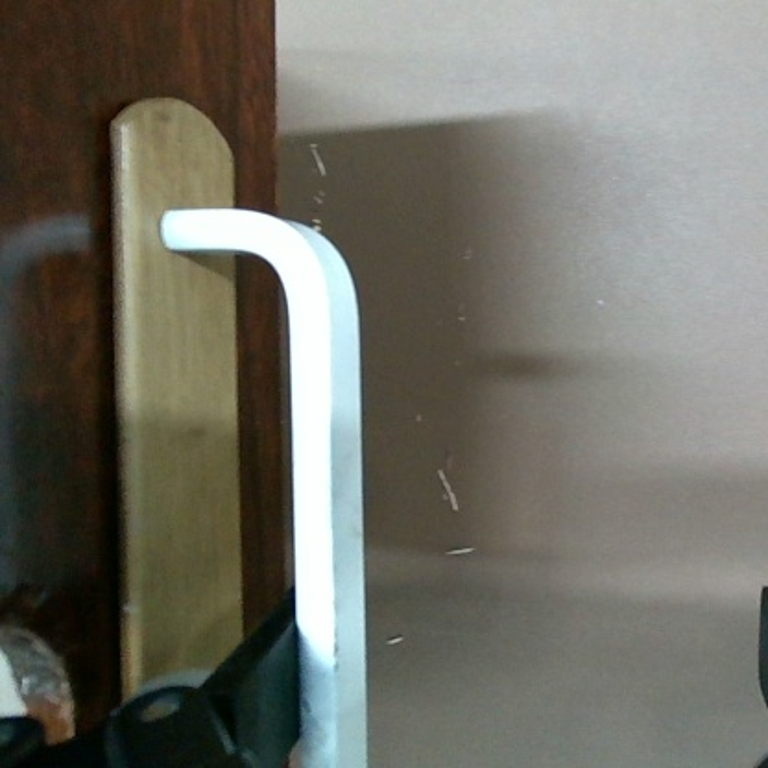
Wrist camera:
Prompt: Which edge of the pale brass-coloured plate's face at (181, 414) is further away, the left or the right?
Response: right

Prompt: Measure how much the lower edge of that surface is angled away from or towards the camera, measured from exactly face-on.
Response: away by 2 degrees

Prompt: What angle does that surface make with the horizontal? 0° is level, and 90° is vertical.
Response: 79 degrees

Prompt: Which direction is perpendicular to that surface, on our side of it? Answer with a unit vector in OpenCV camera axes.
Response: (0.78, -0.01, -0.63)

